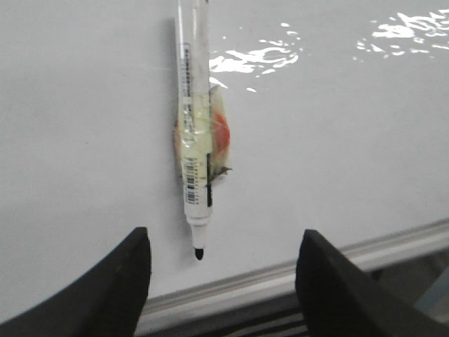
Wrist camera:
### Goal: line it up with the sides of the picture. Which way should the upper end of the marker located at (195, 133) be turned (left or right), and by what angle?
Turn it right by 2°

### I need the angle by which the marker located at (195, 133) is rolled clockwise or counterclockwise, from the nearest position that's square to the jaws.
Counterclockwise by 3°

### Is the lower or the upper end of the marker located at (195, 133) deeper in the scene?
Lower

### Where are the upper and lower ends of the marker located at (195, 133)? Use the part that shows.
(190, 0) and (200, 259)

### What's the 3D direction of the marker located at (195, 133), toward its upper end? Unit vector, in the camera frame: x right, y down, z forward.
x=-0.02, y=-0.97, z=-0.24

